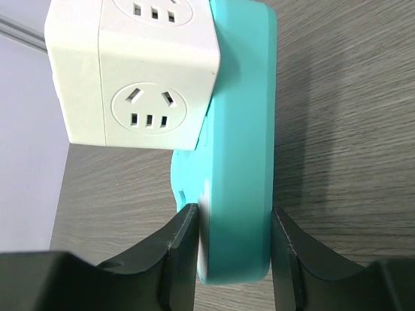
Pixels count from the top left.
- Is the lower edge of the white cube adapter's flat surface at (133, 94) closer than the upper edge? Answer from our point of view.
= No
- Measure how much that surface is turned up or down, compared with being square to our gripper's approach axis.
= 3 degrees down
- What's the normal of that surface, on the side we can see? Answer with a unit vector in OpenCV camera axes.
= (0.15, 0.73, -0.66)
